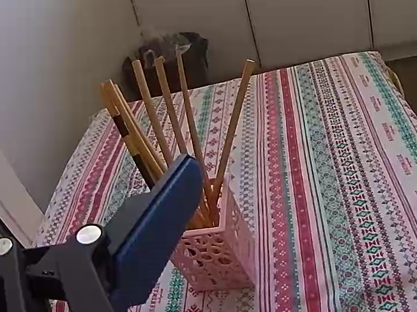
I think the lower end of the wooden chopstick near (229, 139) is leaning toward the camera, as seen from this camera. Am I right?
no
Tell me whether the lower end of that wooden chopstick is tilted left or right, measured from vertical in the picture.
left
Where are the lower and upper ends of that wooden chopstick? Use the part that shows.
(210, 219) and (251, 60)
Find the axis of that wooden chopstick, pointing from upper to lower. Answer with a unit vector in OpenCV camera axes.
[-0.24, 0.92, 0.31]
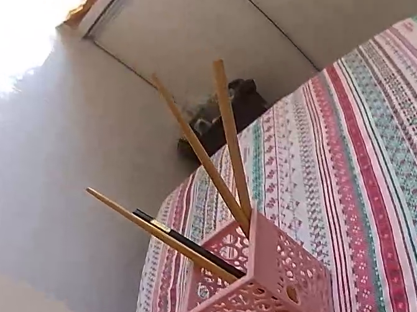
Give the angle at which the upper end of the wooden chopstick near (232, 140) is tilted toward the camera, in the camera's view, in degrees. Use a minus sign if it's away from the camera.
9
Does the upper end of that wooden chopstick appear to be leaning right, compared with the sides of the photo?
no
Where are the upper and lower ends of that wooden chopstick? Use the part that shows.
(217, 59) and (249, 221)
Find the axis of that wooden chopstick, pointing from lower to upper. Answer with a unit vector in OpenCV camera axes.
[-0.23, -0.96, -0.17]
